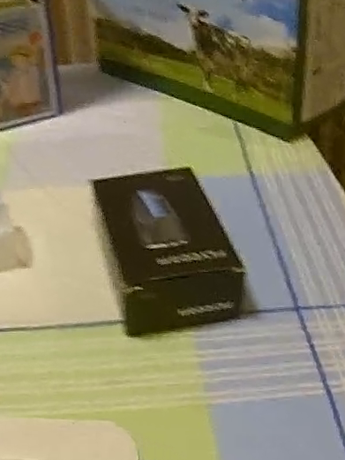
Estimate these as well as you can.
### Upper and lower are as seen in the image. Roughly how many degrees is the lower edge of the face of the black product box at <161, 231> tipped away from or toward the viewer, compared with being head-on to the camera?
toward the viewer by 54 deg

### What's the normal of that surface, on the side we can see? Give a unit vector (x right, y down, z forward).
[0.00, -0.81, -0.59]

